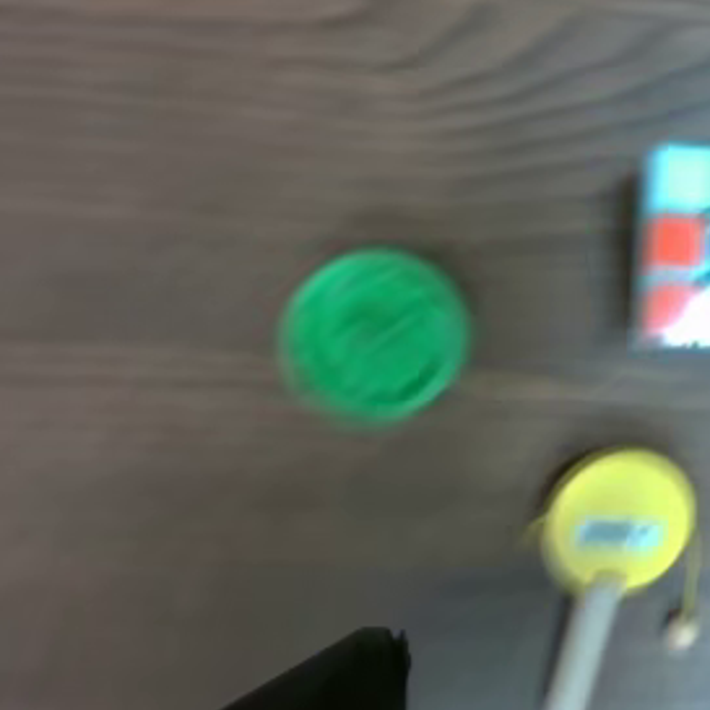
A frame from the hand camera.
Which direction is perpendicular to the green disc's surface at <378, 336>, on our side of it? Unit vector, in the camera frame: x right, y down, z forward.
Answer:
x=-0.25, y=0.11, z=-0.96
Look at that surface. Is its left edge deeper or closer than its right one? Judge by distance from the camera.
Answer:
Deeper.
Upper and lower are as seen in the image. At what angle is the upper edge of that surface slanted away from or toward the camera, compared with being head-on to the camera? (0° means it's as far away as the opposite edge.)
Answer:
Toward the camera by 5°.
